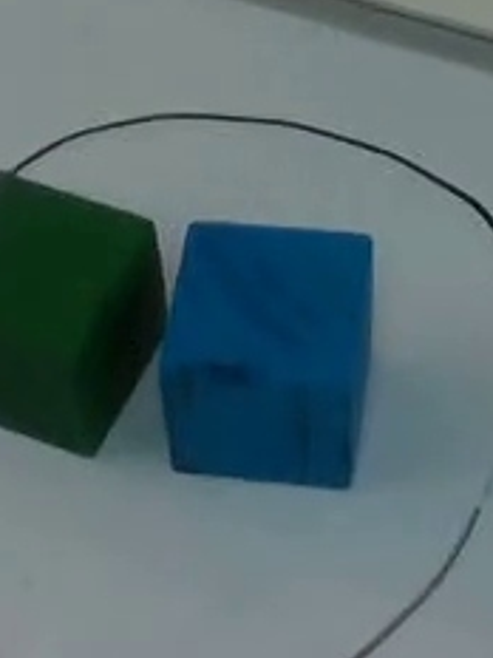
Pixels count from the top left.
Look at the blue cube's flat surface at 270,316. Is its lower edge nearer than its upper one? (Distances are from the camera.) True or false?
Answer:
True.
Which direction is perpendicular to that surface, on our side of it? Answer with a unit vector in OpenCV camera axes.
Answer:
x=0.00, y=-0.59, z=-0.81
